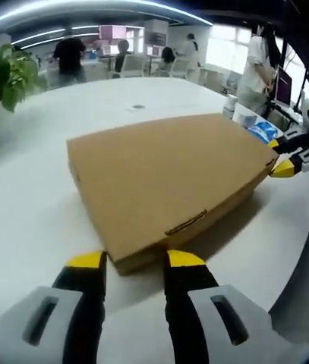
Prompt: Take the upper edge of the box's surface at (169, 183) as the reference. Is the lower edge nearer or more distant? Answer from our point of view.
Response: nearer

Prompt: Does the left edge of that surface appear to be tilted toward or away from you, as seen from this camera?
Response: toward me

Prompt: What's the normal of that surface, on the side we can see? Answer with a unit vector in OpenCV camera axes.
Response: (0.13, -0.67, -0.73)

